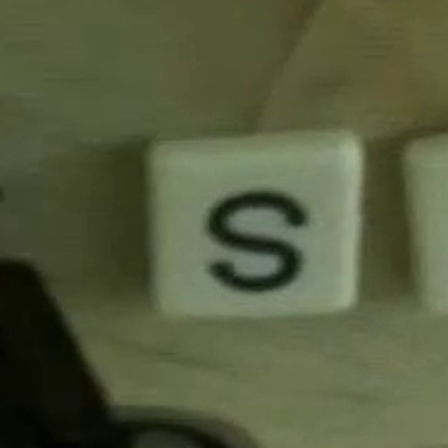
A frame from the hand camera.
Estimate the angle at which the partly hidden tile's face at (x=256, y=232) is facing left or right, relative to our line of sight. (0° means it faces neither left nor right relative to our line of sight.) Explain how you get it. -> Normal (right, down, forward): (0.10, 0.54, -0.84)
Result: 8 deg right.
